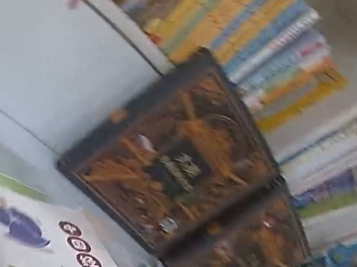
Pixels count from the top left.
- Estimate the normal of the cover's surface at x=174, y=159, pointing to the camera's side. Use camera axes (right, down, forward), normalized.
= (0.28, 0.43, -0.86)
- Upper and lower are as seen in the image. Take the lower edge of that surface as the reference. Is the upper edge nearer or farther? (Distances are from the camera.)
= Nearer
